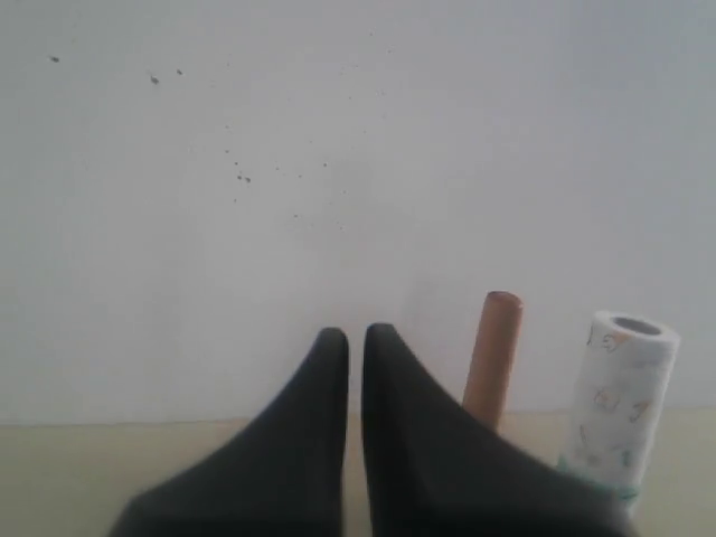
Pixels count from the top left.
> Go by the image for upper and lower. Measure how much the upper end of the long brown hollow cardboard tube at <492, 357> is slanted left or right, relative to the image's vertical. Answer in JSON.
{"direction": "right", "degrees": 12}
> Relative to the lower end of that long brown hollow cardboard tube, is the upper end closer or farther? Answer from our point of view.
Closer
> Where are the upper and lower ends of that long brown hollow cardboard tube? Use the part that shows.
<506, 292> and <478, 424>
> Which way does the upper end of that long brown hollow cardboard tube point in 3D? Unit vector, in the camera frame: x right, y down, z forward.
(0.20, -0.98, -0.08)
